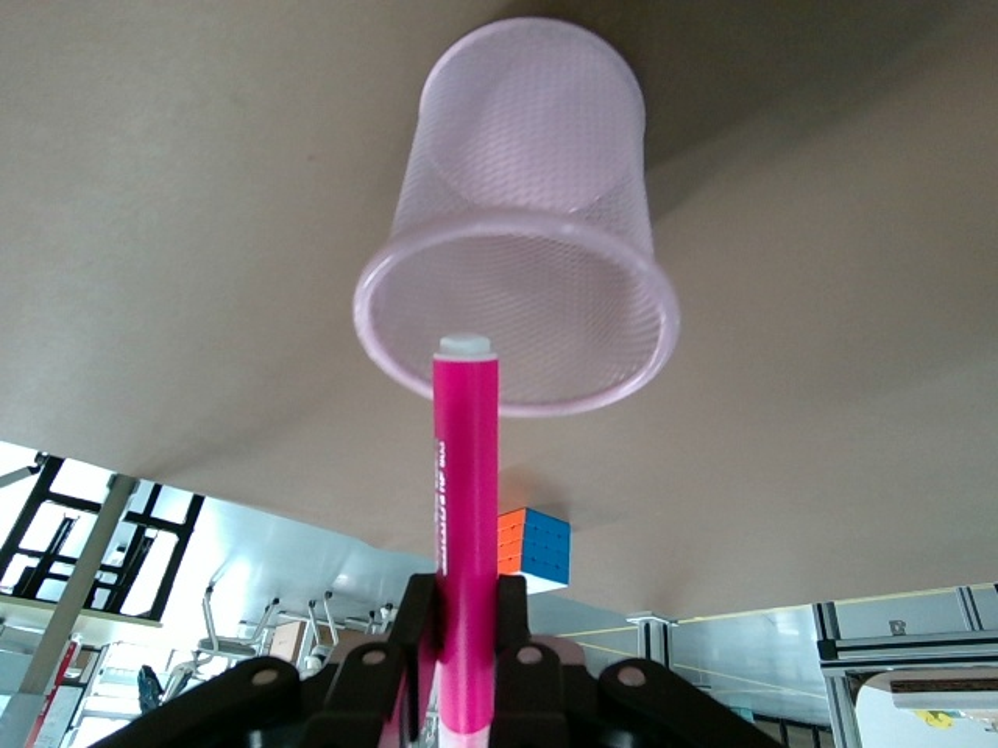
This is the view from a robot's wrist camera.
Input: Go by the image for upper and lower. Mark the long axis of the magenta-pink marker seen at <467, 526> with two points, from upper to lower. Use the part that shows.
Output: <464, 334> and <471, 747>
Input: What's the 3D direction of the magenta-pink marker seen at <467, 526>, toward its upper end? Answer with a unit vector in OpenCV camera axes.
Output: [0.00, -0.98, -0.17]
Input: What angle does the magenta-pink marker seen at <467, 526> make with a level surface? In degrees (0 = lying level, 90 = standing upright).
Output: 48 degrees.
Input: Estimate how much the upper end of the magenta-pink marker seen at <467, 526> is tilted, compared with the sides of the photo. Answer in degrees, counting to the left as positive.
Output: 1
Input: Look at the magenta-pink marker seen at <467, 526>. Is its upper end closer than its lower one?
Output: Yes.
